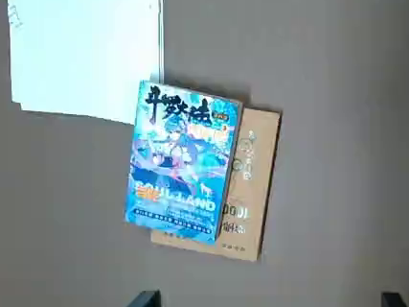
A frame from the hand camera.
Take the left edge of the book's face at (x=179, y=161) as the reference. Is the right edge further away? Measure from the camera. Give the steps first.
Normal (right, down, forward): x=-0.35, y=0.20, z=-0.92
Result: nope
